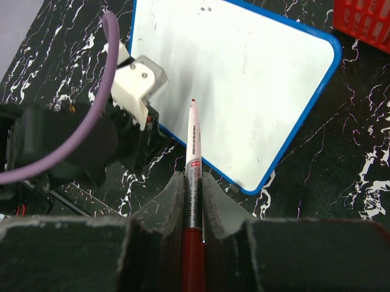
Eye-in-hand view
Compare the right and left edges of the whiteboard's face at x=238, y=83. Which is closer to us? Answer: the right edge
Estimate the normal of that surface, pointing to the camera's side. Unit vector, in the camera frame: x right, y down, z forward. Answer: x=-0.60, y=0.29, z=-0.74
